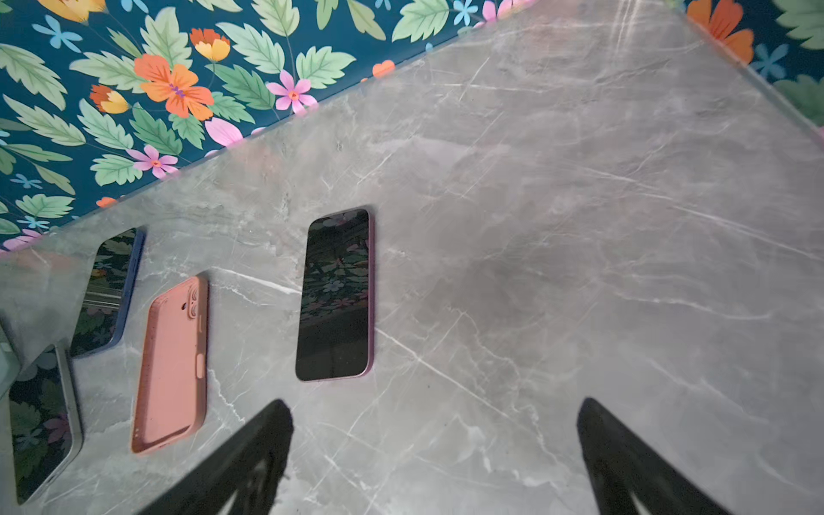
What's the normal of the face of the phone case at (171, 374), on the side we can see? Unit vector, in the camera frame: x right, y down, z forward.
(-0.33, -0.34, -0.88)
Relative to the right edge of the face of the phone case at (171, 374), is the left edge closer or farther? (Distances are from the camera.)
Farther.
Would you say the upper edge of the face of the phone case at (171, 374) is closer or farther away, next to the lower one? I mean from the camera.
Farther away.
